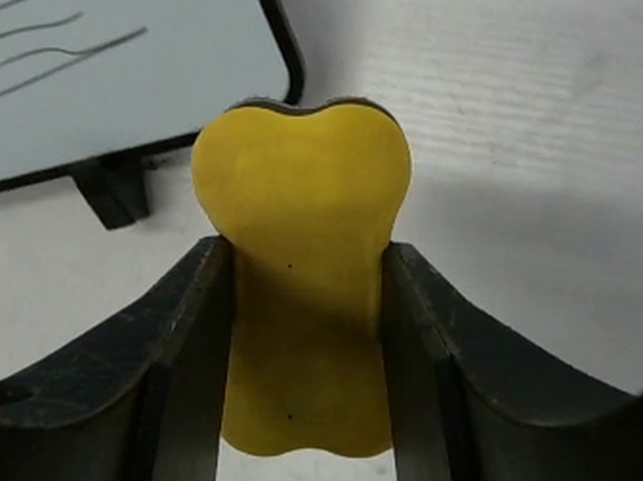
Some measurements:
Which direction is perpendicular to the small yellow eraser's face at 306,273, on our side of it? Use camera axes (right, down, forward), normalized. (-0.02, 0.30, -0.95)
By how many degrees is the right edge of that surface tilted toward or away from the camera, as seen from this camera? 2° toward the camera
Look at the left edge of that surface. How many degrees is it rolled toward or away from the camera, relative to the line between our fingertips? 2° away from the camera
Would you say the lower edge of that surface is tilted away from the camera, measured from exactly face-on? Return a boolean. true
